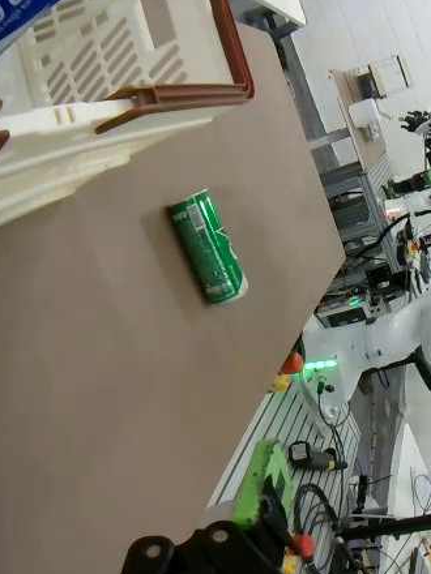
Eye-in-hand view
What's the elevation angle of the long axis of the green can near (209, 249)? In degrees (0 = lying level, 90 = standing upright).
3°

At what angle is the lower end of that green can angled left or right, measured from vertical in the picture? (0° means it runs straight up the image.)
right by 24°

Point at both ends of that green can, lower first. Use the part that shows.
(232, 300) and (186, 197)

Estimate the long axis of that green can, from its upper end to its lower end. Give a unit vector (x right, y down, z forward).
[0.43, 0.89, 0.18]

